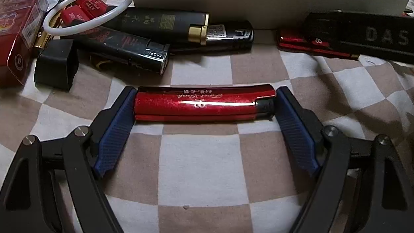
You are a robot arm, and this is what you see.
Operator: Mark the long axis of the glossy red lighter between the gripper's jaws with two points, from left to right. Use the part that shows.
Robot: [134, 102] and [275, 103]
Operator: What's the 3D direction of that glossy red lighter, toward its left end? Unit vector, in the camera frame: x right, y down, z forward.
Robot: [-1.00, -0.01, -0.06]
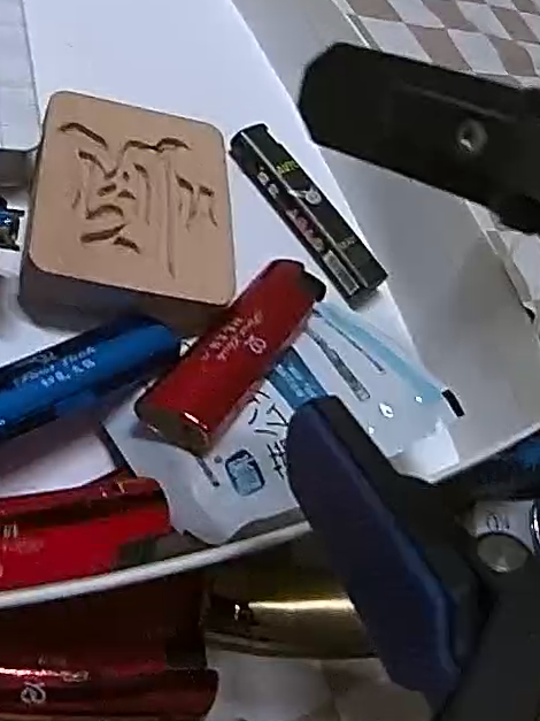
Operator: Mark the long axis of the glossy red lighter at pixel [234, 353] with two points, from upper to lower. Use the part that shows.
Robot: [302, 266] and [162, 438]
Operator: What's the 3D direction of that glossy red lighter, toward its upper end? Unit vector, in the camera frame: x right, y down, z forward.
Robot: [0.42, -0.57, 0.70]
